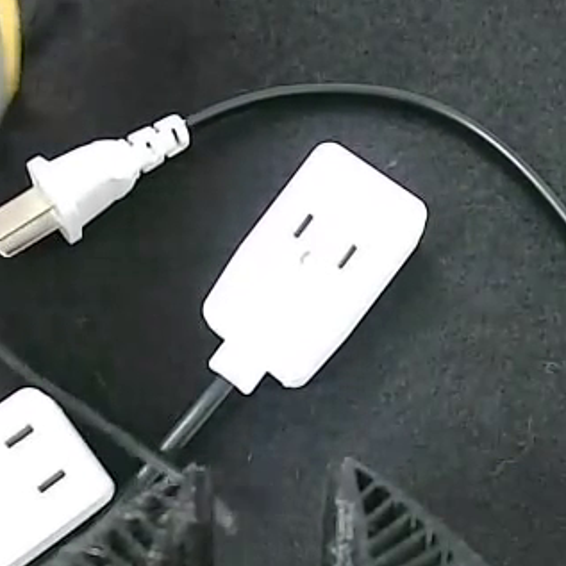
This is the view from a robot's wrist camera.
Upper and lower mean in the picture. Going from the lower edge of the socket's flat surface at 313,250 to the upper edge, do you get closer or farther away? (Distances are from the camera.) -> Farther away
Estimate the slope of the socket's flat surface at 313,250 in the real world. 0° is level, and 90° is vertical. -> 4°
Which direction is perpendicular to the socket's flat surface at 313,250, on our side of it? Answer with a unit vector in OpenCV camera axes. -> x=-0.07, y=-0.25, z=-0.96
